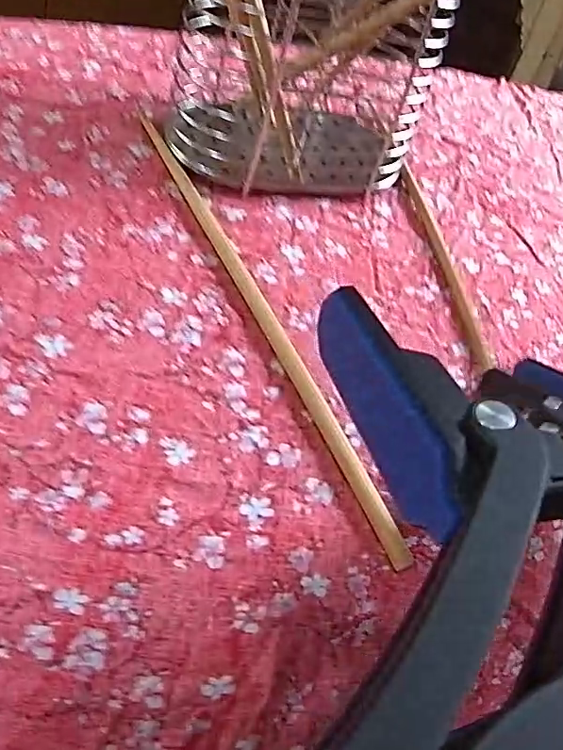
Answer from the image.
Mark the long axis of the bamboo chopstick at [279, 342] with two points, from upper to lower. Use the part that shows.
[141, 114] and [407, 567]
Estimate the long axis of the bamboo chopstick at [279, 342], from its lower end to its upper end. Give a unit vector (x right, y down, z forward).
[-0.48, -0.82, 0.31]
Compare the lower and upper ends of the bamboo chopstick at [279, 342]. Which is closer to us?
the lower end
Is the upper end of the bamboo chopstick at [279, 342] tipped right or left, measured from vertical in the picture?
left
